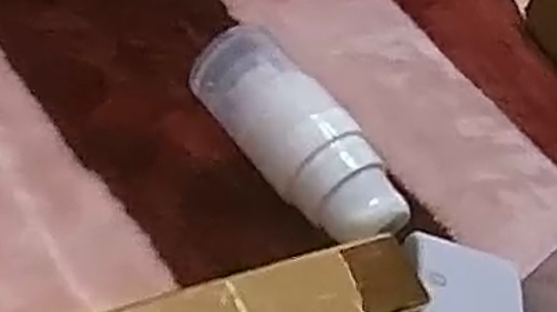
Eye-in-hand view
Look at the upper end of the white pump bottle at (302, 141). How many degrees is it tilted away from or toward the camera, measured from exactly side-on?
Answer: 22° away from the camera
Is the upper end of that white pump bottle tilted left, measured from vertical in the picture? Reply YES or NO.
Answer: YES
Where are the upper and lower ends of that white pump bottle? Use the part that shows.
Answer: (216, 38) and (386, 245)
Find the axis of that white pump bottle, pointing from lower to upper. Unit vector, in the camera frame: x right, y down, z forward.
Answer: x=-0.58, y=-0.73, z=0.37
